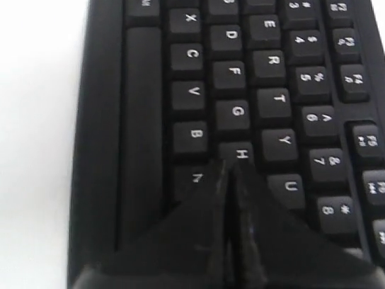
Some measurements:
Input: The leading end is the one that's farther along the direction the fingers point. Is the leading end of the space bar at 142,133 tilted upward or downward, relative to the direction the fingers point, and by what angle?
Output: 50° upward.
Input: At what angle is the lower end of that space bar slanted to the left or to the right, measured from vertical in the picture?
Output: 1° to the left.
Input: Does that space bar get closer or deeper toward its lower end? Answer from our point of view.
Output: Closer.
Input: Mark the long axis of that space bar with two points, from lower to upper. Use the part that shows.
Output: 140,245 and 143,26
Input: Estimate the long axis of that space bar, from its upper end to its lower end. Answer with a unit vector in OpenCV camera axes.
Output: x=0.04, y=0.97, z=-0.23
